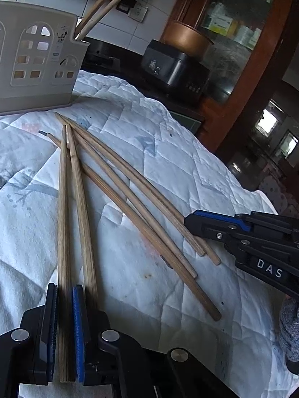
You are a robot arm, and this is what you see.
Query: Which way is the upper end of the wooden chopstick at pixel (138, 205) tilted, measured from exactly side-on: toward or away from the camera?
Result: away from the camera
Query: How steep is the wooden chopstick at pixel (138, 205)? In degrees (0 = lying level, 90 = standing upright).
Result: 1 degree
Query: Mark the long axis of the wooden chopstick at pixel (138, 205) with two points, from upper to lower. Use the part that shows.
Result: (75, 136) and (195, 278)
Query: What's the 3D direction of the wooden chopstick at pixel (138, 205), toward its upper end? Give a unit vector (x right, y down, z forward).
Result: x=-0.62, y=-0.70, z=0.35
